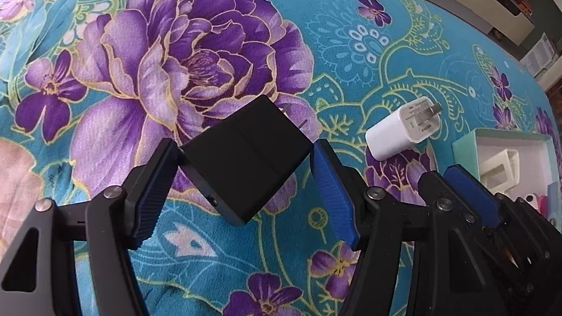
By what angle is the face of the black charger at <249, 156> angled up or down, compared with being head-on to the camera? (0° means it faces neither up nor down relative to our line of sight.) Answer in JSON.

{"direction": "up", "degrees": 20}

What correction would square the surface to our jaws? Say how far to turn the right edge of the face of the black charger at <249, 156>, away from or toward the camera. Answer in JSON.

{"turn": "toward", "degrees": 13}

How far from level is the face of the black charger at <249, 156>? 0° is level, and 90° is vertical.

8 degrees

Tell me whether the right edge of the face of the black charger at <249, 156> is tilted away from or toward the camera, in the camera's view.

Away

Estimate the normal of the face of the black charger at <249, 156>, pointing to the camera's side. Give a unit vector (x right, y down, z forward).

[0.37, -0.34, -0.87]

